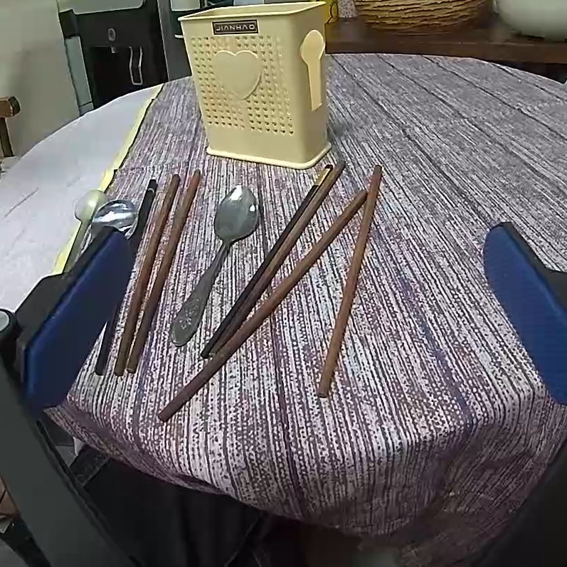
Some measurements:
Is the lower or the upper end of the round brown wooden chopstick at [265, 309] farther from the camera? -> the upper end
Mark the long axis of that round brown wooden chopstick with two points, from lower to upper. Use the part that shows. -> [160, 419] and [365, 191]
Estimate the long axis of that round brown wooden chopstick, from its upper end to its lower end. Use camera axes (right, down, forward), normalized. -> x=-0.53, y=0.62, z=-0.58
